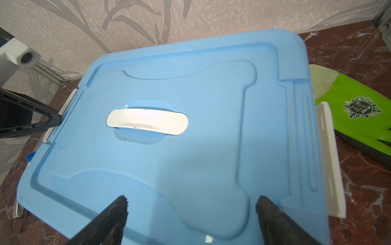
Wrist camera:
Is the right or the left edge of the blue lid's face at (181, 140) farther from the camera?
Left.

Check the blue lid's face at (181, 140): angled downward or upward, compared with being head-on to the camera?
Up.

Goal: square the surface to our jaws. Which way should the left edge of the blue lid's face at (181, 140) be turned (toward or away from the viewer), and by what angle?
Turn it 19° toward the viewer.

